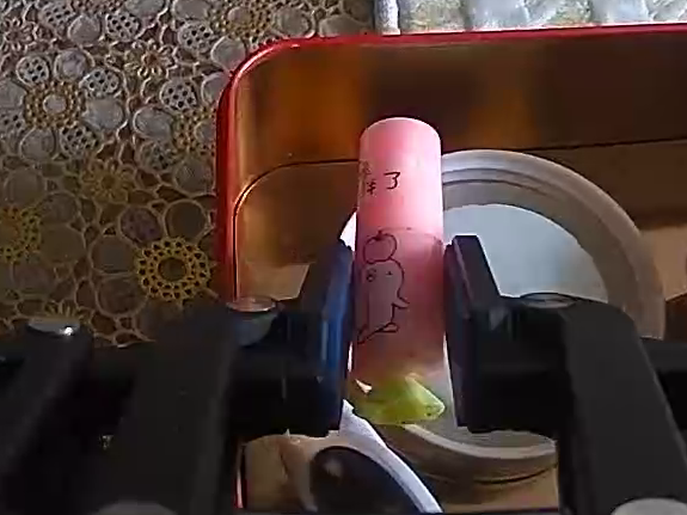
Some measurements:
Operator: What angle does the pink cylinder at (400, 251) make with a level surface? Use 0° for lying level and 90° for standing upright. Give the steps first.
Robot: Ends: upper (396, 118); lower (404, 383)
Axis, lower to upper (right, down, forward): (0.01, -0.89, 0.46)
Up: (0.02, -0.44, -0.90)
Result: 1°
